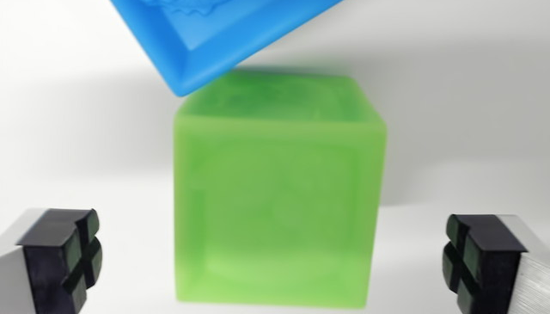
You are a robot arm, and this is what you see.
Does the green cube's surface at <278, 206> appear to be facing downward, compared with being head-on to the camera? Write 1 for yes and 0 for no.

1

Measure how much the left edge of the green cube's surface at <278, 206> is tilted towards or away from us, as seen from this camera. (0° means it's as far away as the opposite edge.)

away by 1°

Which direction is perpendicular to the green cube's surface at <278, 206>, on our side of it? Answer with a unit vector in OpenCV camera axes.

(-0.02, 0.38, -0.92)

